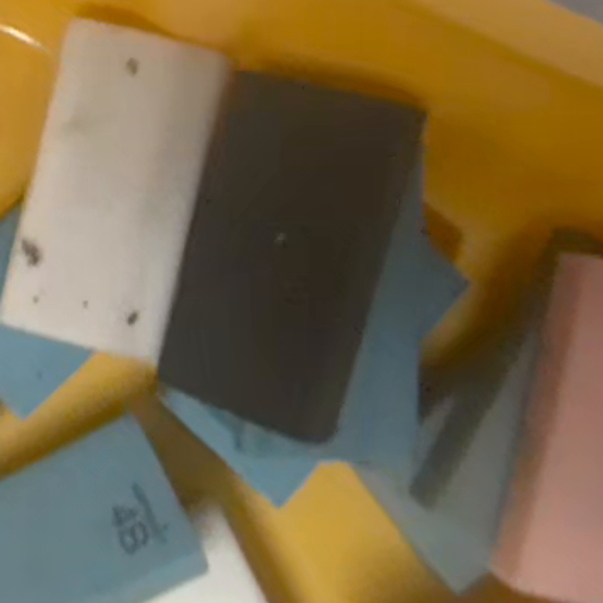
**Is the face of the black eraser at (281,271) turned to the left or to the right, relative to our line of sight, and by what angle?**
4 degrees right.

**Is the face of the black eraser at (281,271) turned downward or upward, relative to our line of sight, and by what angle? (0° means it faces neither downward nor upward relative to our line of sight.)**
4 degrees down.

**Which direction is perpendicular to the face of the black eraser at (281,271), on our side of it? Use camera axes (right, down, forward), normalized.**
x=0.08, y=0.10, z=-0.99

